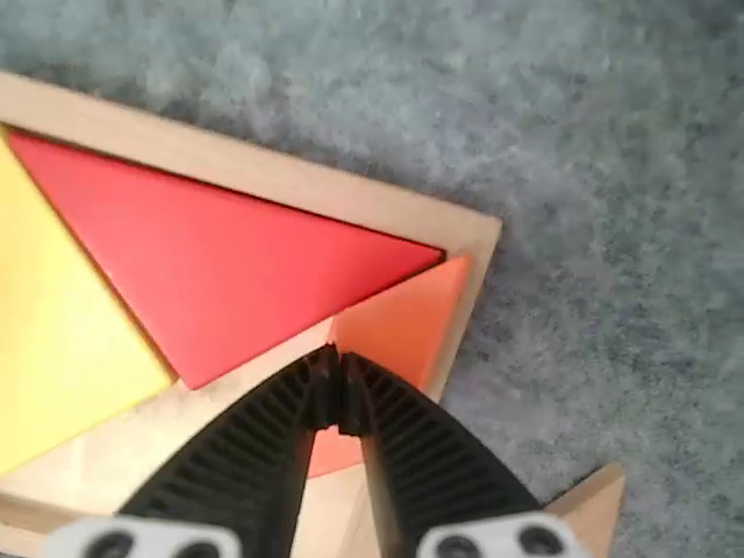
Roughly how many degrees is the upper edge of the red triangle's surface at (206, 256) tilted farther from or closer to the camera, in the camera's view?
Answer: closer by 14°
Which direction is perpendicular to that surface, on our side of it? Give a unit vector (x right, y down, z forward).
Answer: x=0.00, y=0.28, z=-0.96
